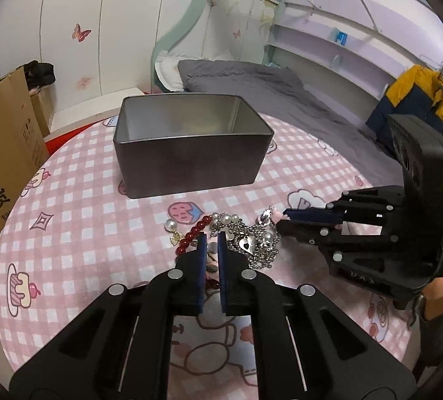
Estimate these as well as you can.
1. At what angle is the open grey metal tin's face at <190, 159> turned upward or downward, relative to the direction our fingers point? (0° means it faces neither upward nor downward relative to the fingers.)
down by 36 deg
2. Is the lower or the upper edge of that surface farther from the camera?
lower
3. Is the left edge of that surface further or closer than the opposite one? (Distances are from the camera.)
closer
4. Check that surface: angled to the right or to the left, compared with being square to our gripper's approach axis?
right
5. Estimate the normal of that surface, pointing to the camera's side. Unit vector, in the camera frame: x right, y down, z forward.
[0.31, 0.78, -0.55]
